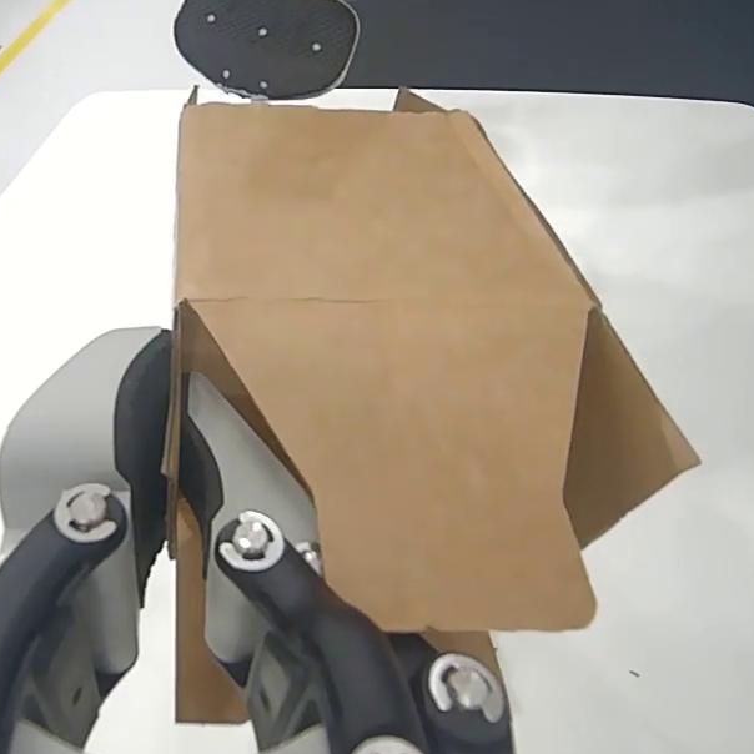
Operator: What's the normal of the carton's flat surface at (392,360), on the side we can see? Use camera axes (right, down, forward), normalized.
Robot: (0.22, -0.60, -0.77)
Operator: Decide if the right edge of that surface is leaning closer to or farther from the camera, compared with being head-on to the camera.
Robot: Farther from the camera.
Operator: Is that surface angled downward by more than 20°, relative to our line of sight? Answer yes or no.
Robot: No.
